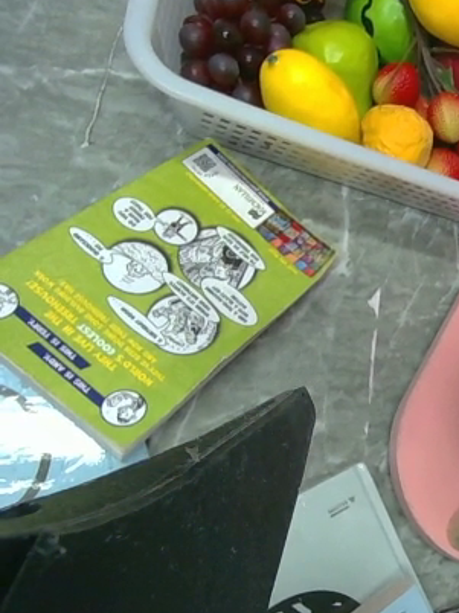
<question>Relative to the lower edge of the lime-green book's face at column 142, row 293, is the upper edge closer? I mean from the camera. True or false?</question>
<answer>false</answer>
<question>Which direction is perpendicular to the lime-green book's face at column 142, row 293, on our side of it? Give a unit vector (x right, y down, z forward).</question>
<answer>(0.16, -0.41, -0.90)</answer>
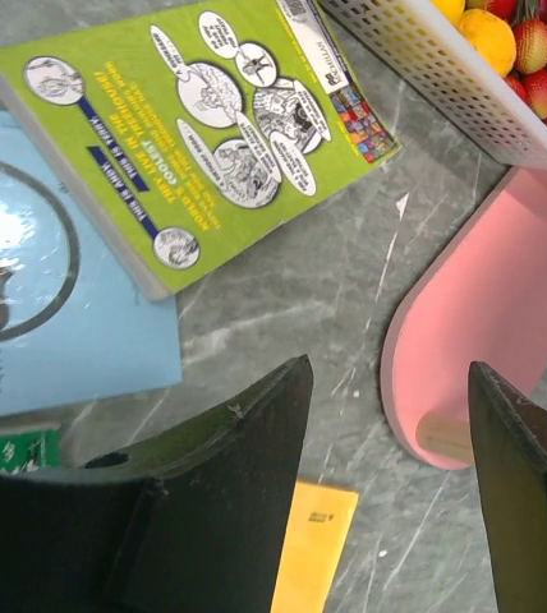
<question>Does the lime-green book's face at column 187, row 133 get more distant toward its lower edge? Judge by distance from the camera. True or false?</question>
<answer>false</answer>
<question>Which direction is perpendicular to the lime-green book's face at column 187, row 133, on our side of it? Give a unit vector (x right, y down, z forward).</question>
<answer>(0.45, -0.12, -0.89)</answer>
